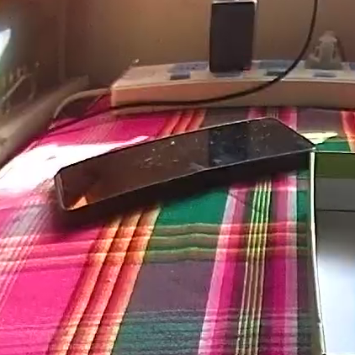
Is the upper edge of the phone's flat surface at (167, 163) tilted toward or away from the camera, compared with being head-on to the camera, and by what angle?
away by 67 degrees
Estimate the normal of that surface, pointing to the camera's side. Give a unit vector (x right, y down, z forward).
[-0.10, -0.90, -0.42]
